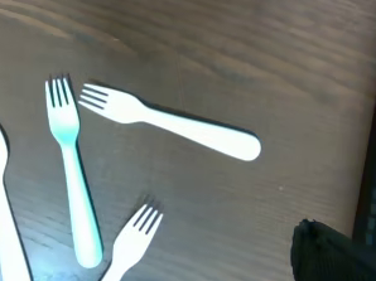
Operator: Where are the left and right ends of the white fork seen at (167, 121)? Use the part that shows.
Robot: (81, 94) and (260, 151)
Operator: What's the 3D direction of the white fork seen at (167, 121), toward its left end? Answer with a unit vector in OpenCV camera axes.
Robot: x=-0.94, y=-0.30, z=-0.18
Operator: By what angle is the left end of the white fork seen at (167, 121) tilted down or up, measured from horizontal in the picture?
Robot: up by 18°
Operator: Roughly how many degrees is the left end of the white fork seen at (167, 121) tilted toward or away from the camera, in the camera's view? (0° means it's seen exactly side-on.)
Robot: toward the camera by 7°
